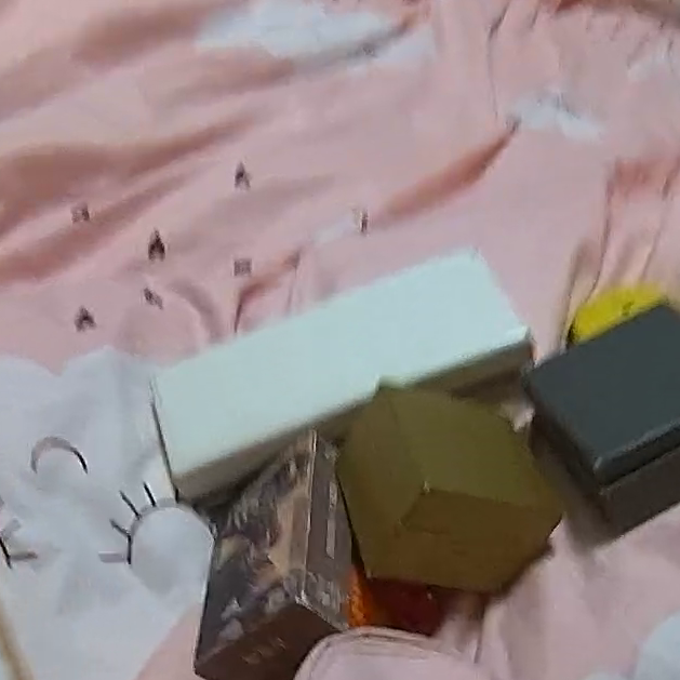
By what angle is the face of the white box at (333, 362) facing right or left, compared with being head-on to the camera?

left by 15 degrees

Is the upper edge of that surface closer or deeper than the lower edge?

deeper

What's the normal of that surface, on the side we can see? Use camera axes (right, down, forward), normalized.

[-0.20, -0.61, -0.77]

